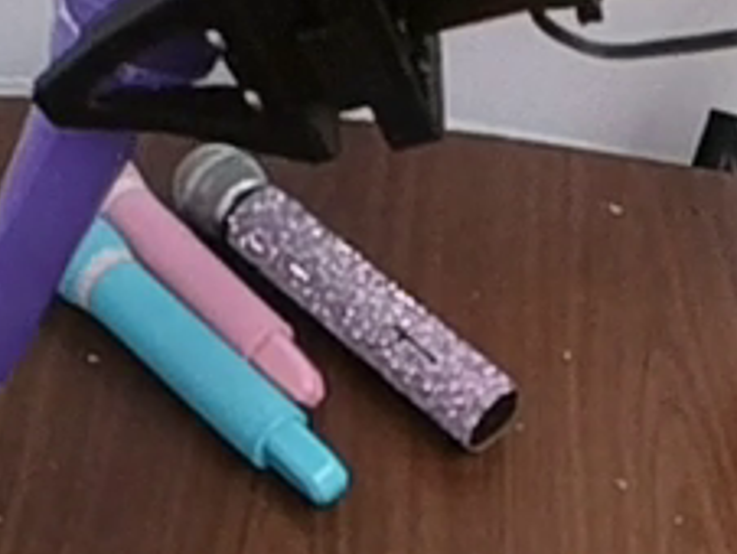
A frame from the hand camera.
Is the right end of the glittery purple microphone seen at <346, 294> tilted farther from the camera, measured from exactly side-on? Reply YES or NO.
NO

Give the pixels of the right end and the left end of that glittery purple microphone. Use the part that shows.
<504, 430> and <185, 161>

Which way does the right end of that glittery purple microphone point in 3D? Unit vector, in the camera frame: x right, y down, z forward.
x=0.66, y=0.55, z=-0.52

